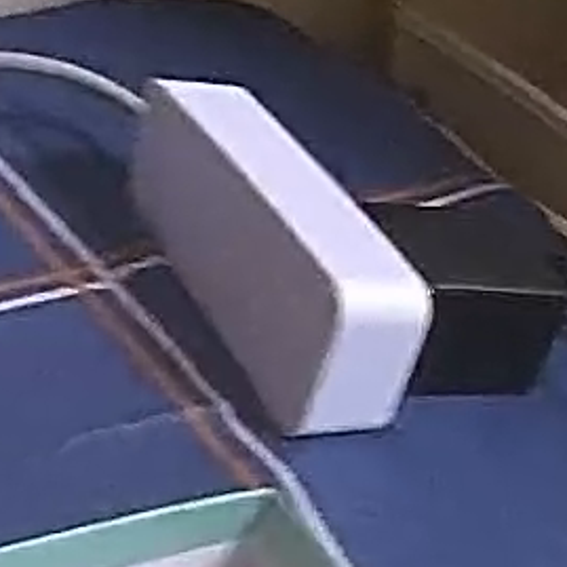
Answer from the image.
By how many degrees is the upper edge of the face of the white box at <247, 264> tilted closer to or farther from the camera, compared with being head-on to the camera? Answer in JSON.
{"direction": "closer", "degrees": 2}

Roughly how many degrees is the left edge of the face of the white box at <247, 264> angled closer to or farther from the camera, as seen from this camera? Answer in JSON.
{"direction": "farther", "degrees": 59}

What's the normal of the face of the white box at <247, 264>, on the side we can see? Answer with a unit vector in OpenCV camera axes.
(-0.84, 0.02, -0.54)

